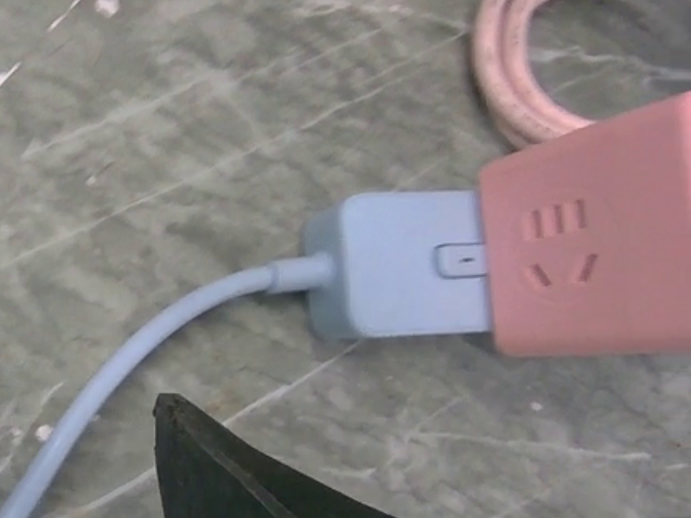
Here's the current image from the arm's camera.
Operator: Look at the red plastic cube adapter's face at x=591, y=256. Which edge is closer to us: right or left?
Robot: right
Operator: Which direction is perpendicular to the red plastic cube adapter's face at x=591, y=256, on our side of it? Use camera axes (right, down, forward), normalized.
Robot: x=-0.83, y=0.01, z=-0.56
